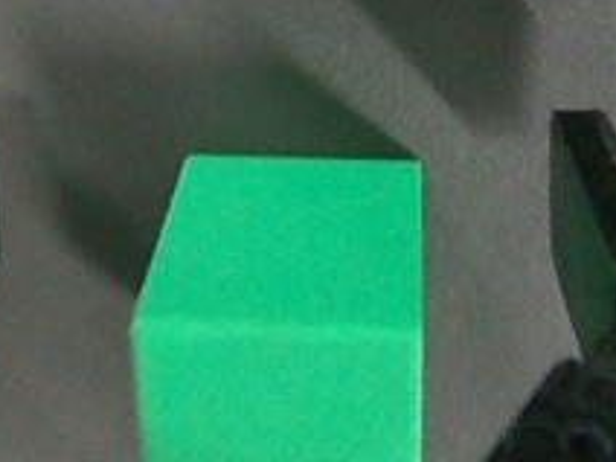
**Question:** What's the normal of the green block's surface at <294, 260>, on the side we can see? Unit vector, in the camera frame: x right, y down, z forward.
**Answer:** (-0.01, -0.82, -0.57)

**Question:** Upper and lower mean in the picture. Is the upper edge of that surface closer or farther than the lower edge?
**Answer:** farther

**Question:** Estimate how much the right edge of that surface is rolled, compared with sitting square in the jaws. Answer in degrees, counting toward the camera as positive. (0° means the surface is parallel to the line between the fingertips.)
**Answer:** -1

